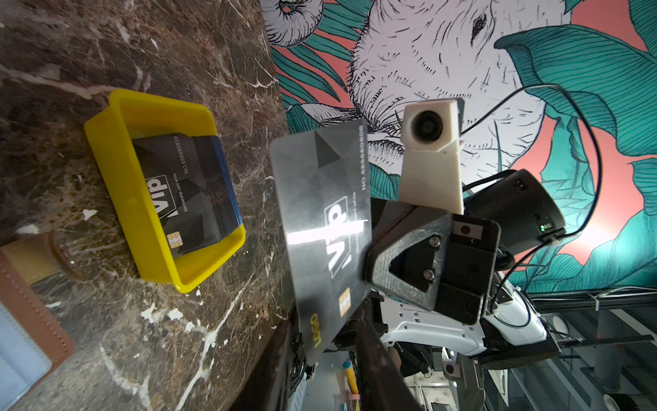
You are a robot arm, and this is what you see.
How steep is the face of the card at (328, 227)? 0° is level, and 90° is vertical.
33 degrees
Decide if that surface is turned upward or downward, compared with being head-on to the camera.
Down
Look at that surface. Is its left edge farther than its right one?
No
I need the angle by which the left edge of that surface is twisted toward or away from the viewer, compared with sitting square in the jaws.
Toward by 47 degrees
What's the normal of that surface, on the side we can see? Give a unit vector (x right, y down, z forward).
[0.76, 0.16, -0.63]
